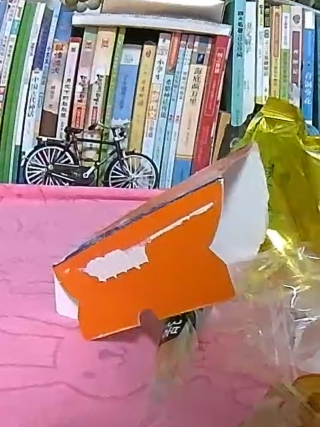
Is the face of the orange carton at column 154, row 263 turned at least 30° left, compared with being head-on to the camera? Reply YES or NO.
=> YES
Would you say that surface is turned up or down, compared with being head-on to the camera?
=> down
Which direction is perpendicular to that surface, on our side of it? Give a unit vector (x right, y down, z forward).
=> (-0.71, 0.10, -0.70)
